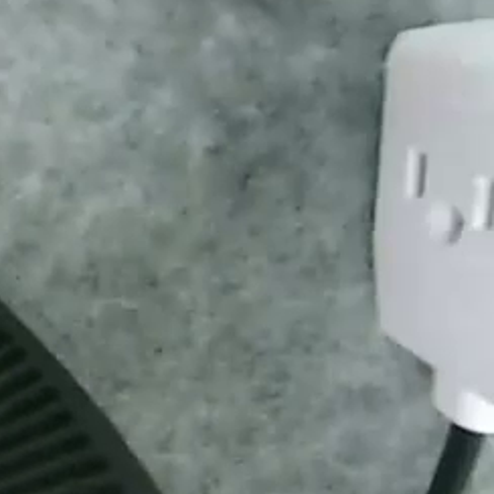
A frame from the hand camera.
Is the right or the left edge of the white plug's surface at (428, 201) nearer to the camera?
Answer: The right edge.
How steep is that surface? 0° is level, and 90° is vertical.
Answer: 85 deg.
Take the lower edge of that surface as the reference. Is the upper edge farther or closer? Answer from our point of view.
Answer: Closer.
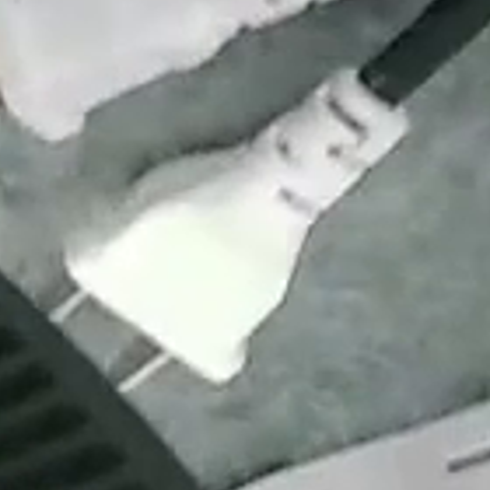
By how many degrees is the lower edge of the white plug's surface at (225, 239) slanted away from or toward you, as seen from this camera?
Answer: 33 deg away from me.
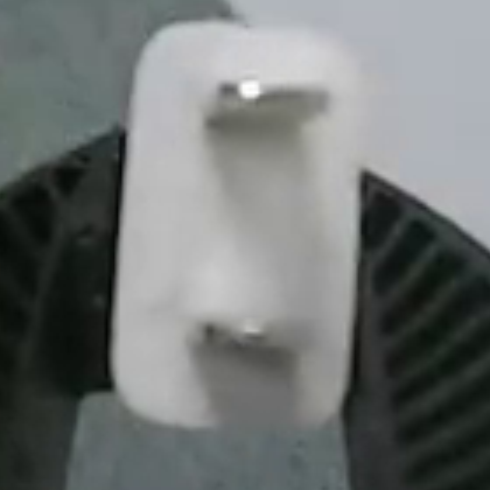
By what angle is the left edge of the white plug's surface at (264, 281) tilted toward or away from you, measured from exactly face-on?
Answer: 7 deg toward me.
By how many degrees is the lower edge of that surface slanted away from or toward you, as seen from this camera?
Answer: 21 deg toward me.
